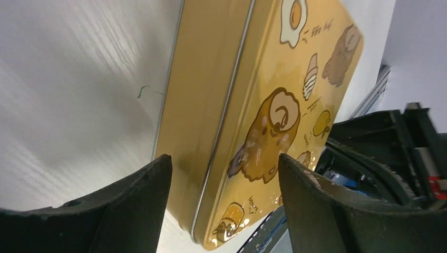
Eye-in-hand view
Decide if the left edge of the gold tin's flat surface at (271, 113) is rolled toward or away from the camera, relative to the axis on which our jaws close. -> Toward.
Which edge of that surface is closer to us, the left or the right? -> Left.
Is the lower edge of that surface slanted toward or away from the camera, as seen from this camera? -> Away.
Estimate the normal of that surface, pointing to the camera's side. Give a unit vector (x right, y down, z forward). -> x=0.71, y=0.38, z=-0.60
